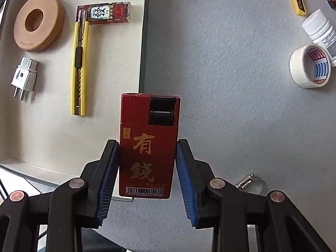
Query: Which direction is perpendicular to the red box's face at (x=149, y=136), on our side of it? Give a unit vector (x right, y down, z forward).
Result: x=0.09, y=0.24, z=-0.97
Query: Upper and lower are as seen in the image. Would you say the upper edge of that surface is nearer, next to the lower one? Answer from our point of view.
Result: Yes
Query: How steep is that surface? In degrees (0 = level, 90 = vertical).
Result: 9°
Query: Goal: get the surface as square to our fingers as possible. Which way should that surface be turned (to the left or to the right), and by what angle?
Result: Turn it right by 1°
